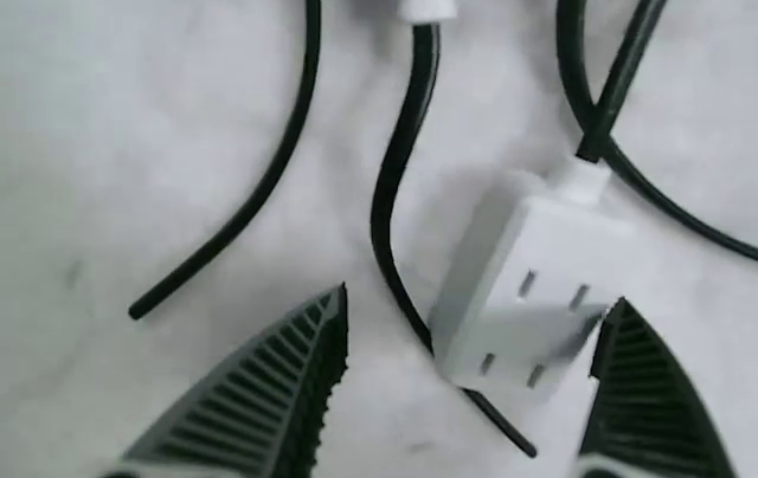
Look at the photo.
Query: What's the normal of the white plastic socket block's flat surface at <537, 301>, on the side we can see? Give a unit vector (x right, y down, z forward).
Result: x=0.07, y=0.50, z=-0.86
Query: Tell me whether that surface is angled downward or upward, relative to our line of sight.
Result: Down.
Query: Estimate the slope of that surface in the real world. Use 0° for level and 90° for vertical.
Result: 1°.
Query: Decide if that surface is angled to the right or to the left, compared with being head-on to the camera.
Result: Right.
